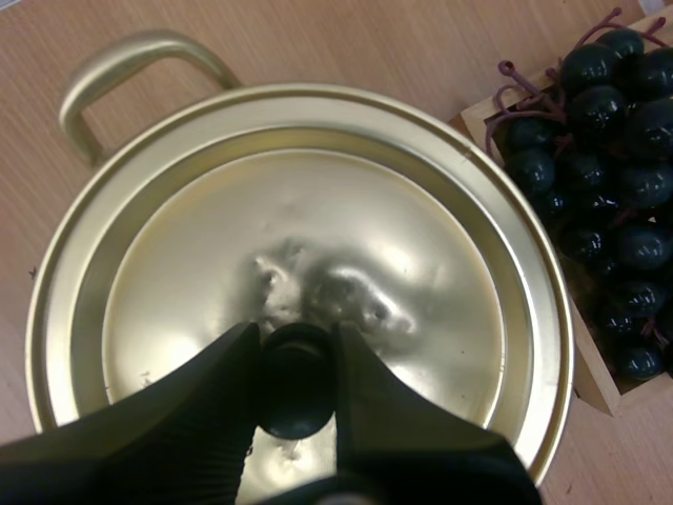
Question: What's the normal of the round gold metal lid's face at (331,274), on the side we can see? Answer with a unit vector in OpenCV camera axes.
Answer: [0.02, 0.03, -1.00]

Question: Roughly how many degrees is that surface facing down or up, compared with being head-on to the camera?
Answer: 5° down

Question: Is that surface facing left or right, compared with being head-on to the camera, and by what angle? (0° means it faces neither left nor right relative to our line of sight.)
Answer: 0°

